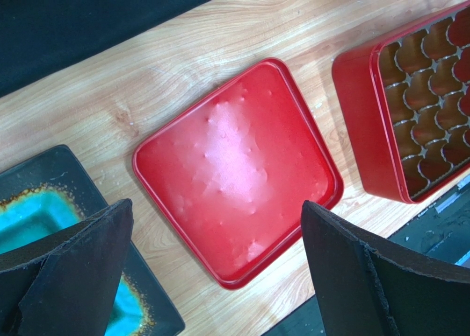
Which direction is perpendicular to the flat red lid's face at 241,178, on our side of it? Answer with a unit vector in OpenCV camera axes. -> (0.42, 0.13, -0.90)
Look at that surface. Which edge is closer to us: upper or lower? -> upper
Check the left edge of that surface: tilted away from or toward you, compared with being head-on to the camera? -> toward
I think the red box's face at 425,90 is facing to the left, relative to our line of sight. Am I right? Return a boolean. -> false
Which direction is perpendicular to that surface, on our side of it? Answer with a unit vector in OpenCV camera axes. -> (0.34, 0.12, -0.93)
